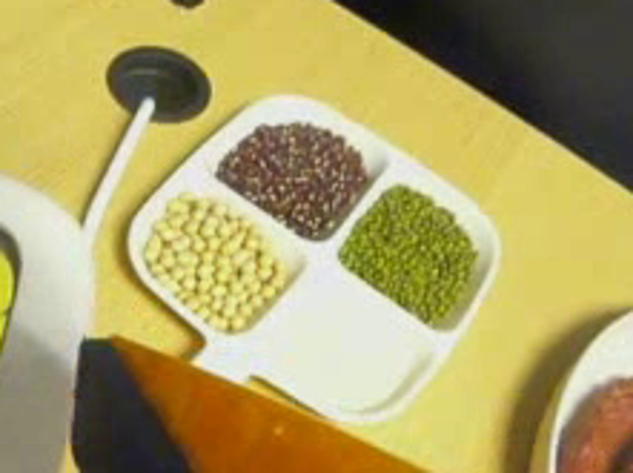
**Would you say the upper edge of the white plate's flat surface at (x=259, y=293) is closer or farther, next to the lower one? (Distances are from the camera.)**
Farther

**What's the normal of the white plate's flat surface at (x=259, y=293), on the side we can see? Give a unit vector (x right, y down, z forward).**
x=0.39, y=-0.51, z=-0.76

